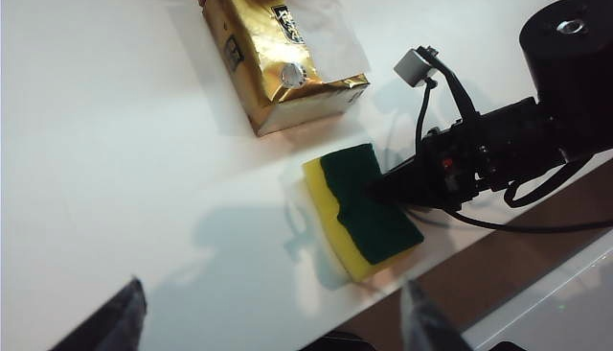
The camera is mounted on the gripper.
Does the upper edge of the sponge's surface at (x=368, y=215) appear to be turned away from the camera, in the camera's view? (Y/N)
Y

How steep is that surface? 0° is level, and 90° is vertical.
1 degree

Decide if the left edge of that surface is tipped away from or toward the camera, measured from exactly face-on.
toward

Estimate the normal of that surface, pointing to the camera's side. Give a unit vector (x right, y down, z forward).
(0.36, -0.35, -0.87)

